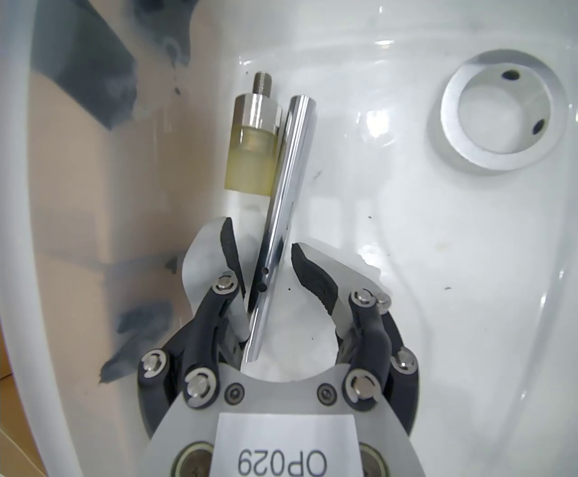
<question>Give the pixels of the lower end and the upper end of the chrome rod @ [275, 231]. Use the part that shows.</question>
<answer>[247, 362] and [305, 95]</answer>
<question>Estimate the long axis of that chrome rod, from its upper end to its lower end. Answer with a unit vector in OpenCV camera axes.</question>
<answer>[-0.22, 0.97, 0.13]</answer>
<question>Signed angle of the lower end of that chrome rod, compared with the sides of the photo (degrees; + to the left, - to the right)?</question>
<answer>12</answer>
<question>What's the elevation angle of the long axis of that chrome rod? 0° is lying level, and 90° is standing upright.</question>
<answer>2°</answer>
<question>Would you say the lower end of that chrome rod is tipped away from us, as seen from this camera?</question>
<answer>yes</answer>
